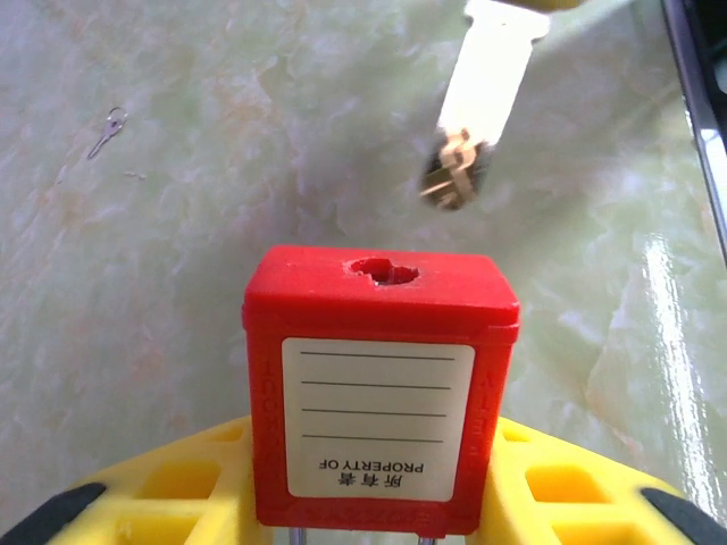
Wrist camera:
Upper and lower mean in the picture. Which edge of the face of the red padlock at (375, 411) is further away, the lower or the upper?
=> Lower
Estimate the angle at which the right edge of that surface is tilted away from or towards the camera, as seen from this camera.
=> 2 deg away
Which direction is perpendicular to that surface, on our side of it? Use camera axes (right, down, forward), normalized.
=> x=0.00, y=0.37, z=-0.93
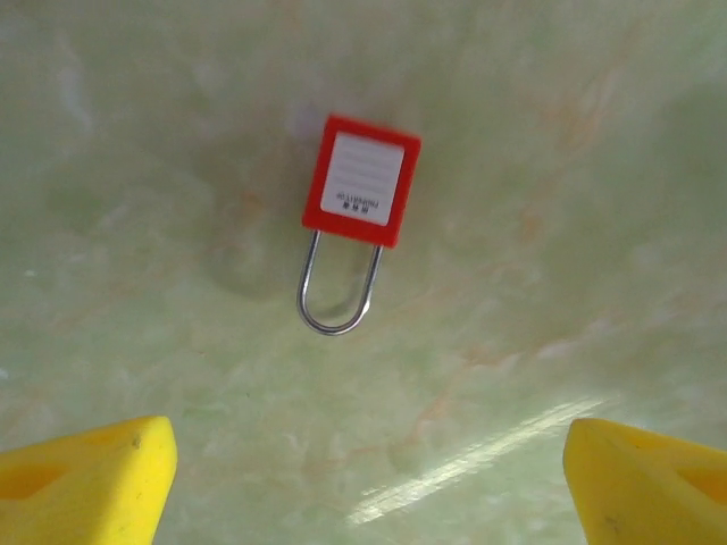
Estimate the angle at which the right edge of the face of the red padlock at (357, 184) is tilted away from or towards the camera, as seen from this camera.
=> 2 deg away
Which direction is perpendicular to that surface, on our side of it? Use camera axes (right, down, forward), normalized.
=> x=0.05, y=0.06, z=-1.00
